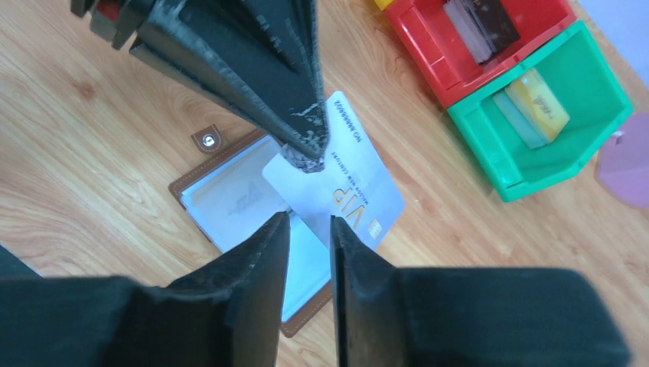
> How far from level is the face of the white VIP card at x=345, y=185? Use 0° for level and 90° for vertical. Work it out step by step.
Normal (right, down, forward): x=0.62, y=0.17, z=-0.76
Up: x=0.34, y=-0.16, z=-0.93
Result: 27 degrees
